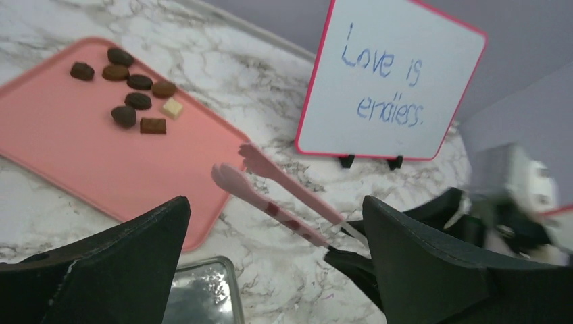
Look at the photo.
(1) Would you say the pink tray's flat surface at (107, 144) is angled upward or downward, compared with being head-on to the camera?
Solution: up
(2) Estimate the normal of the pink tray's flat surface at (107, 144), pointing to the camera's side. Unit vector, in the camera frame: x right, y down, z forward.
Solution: [0.48, -0.40, -0.78]
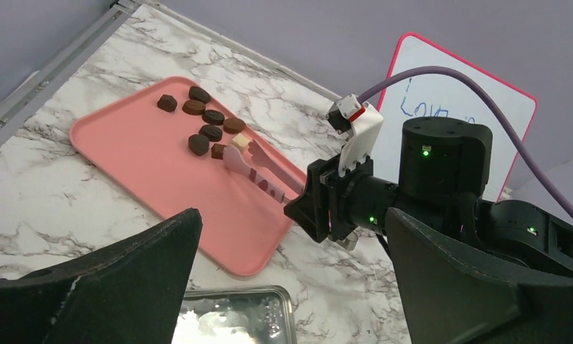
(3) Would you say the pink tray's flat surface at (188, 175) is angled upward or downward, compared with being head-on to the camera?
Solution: up
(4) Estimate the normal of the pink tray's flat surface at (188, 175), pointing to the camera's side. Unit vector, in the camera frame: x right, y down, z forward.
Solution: [0.44, -0.53, -0.73]
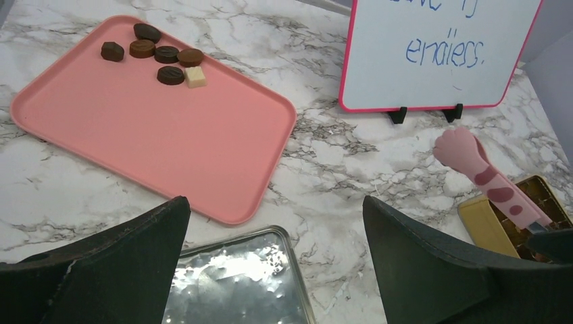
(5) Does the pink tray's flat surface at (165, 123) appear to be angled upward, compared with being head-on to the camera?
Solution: yes
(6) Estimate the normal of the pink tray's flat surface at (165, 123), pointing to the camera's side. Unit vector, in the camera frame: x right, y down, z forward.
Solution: [0.32, -0.40, -0.86]
